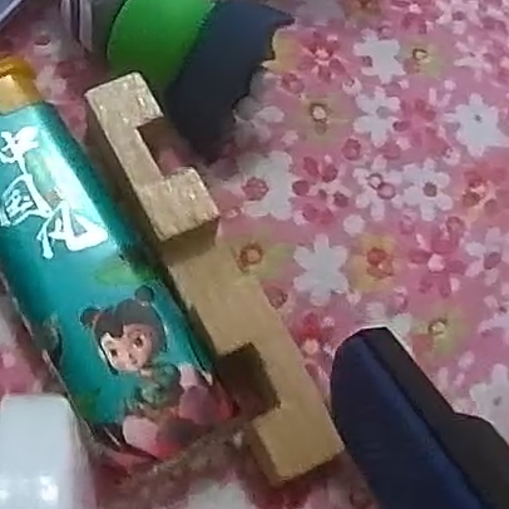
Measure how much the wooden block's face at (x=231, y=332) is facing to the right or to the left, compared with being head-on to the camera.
9° to the right
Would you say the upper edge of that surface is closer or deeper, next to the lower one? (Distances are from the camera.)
deeper
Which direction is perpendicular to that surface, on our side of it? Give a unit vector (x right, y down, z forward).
[0.17, -0.37, -0.91]
